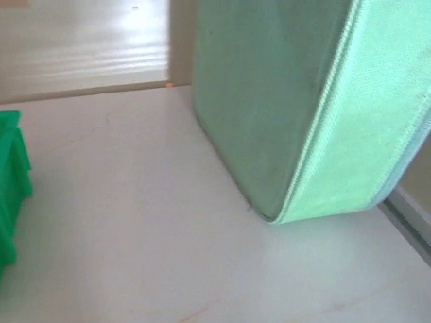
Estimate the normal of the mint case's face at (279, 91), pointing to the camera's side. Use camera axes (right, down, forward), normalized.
(-0.93, 0.10, -0.36)
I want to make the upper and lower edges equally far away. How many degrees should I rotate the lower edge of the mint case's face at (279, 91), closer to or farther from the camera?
Turn it closer to the camera by 4 degrees.
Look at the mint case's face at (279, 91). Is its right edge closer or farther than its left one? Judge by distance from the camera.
Closer.
